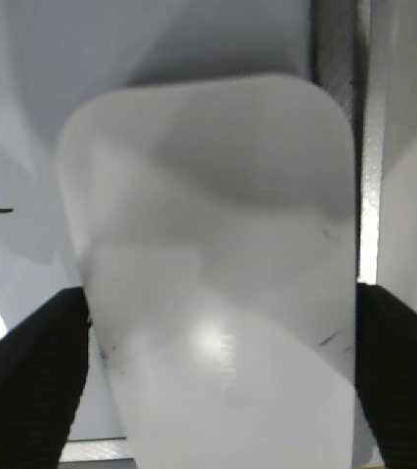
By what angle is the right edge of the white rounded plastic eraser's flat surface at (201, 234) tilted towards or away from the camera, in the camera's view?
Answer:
Towards the camera by 5°.
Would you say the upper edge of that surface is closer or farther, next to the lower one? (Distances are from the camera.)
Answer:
Closer.
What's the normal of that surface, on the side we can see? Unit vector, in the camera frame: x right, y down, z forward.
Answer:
x=-0.07, y=0.36, z=-0.93
